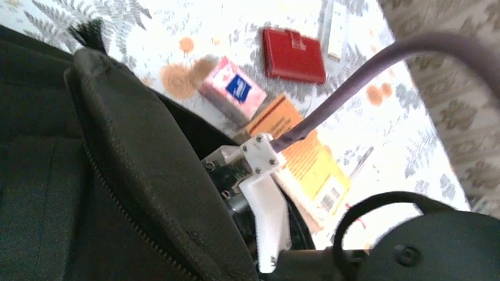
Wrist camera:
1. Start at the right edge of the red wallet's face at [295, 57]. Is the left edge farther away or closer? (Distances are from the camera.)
Closer.
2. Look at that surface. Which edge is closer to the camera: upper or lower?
Lower.
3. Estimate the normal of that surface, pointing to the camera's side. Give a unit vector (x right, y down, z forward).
[0.47, -0.29, -0.83]
